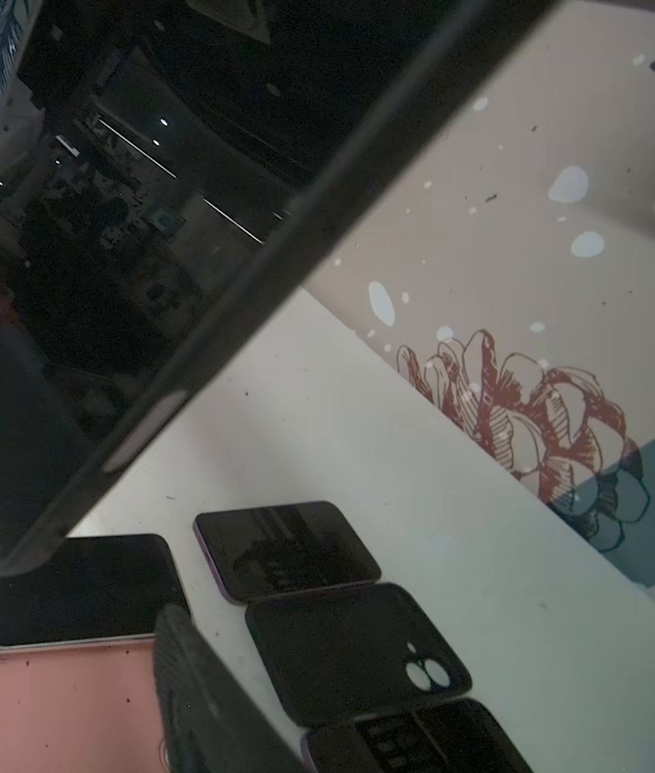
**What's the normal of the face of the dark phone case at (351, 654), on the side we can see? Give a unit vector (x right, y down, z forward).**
[0.50, -0.71, -0.49]

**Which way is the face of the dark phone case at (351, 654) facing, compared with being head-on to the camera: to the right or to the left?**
right

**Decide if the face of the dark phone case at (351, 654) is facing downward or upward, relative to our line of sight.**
up

